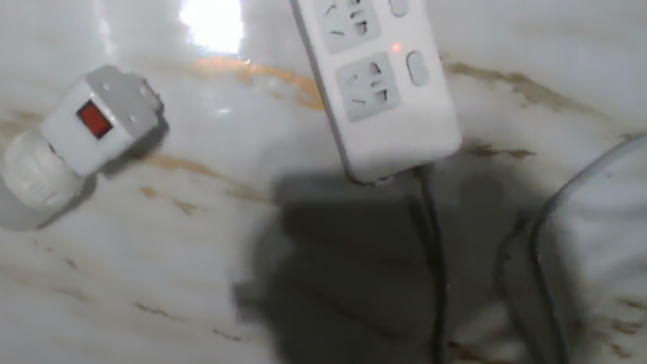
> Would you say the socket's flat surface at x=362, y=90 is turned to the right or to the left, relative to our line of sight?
right
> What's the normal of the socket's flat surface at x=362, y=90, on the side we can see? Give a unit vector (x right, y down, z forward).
(0.13, 0.17, -0.98)
